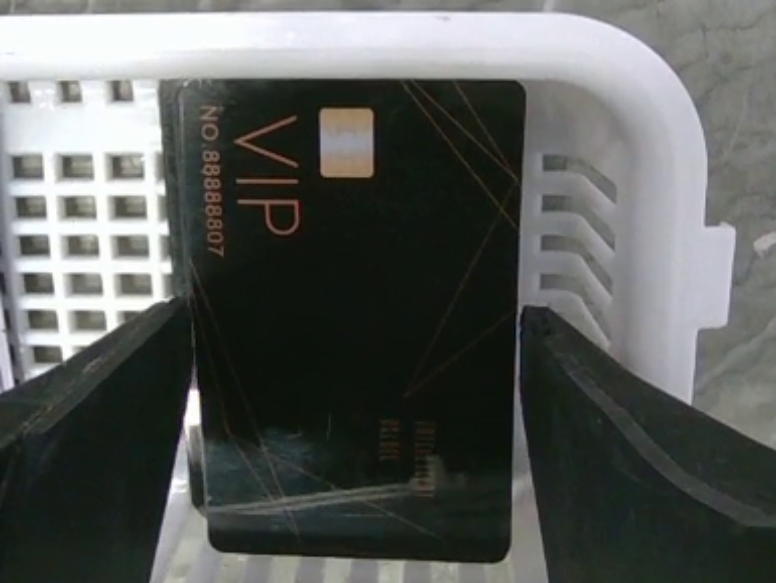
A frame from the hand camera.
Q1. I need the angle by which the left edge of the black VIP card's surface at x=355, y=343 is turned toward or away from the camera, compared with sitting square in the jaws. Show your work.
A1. Normal (right, down, forward): x=-0.11, y=0.27, z=-0.96
Line between the fingertips: x=1.00, y=0.00, z=0.00
Result: away by 6 deg

